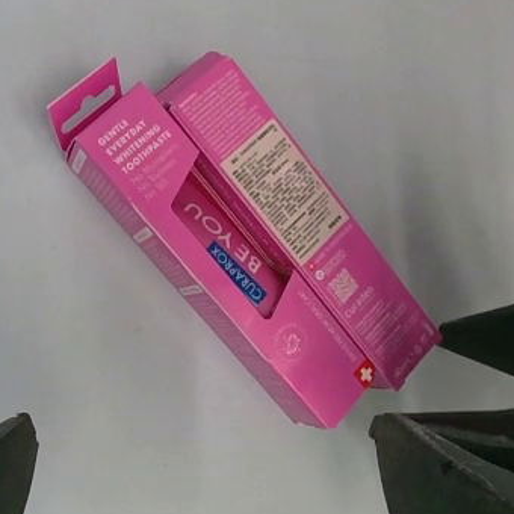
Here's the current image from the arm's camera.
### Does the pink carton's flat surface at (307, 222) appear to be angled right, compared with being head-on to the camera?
Yes.

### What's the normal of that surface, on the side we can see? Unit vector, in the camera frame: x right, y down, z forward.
[0.43, -0.16, -0.89]

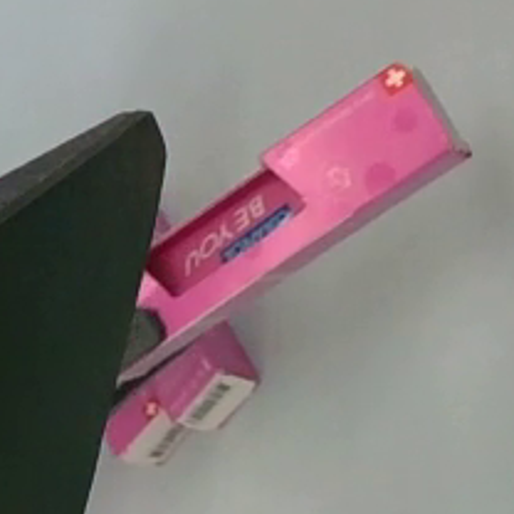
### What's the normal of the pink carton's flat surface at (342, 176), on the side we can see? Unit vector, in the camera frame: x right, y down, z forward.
[-0.38, 0.04, -0.93]

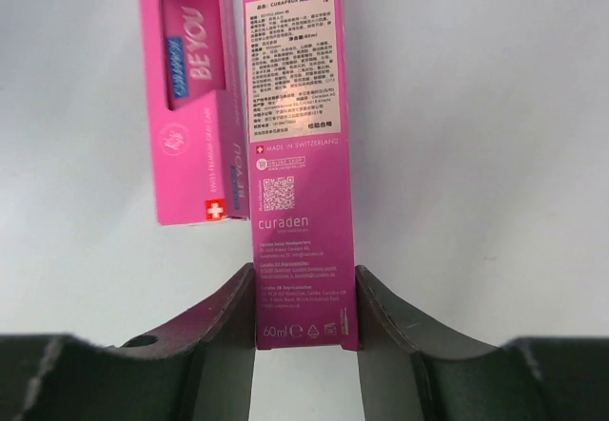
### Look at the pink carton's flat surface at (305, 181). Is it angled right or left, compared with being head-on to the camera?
Left.

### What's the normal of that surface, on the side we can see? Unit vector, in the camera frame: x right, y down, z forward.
[-0.20, -0.11, -0.97]

